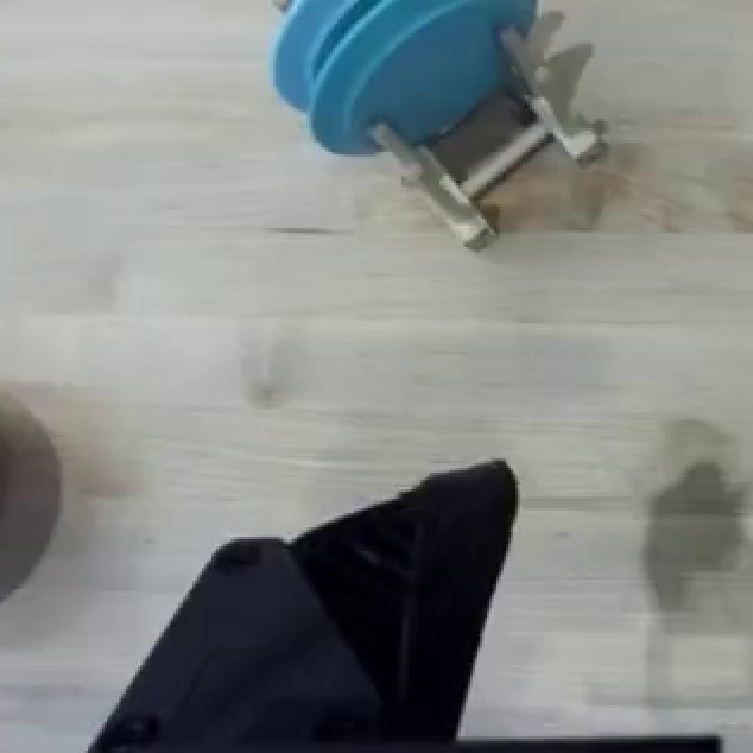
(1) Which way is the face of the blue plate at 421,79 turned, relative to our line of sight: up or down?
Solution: down
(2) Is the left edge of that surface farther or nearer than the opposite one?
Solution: nearer
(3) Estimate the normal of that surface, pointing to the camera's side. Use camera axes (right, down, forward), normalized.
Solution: (0.57, 0.79, -0.23)
